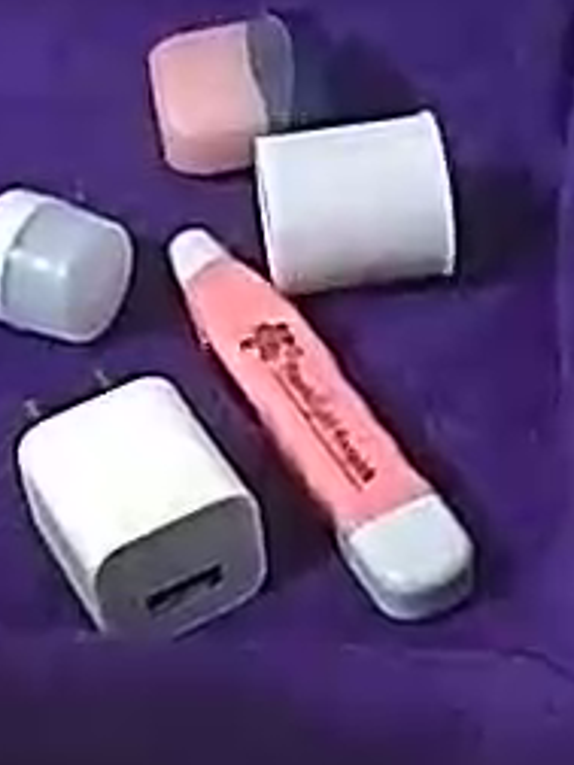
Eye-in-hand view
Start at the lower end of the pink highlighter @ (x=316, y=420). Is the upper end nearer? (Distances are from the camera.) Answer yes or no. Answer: No
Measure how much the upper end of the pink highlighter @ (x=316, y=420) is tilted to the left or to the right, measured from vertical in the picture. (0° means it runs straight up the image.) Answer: To the left by 35 deg
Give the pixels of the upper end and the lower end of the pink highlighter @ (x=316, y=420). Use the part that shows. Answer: (x=183, y=233) and (x=450, y=608)
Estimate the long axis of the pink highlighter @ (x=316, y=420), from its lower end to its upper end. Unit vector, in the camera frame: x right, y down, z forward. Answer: x=-0.45, y=-0.64, z=0.63
